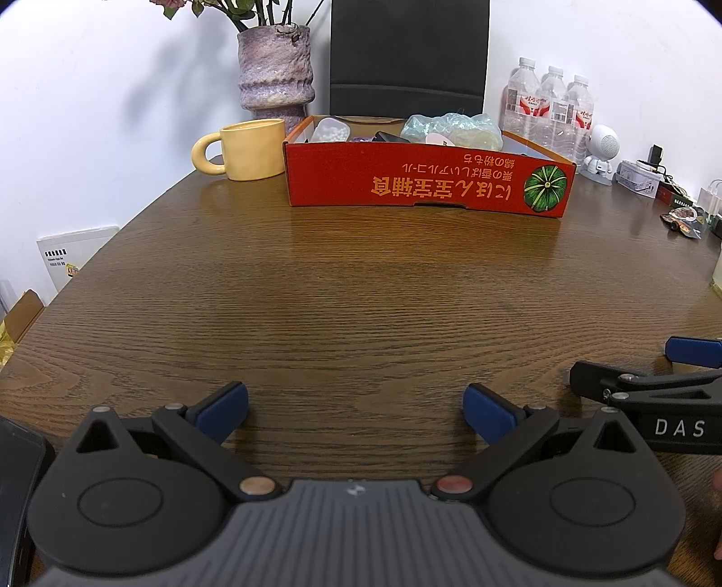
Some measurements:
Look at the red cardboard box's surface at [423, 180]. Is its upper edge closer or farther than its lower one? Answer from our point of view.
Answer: Closer
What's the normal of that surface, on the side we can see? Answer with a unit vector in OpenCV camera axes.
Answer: x=0.03, y=0.64, z=-0.77
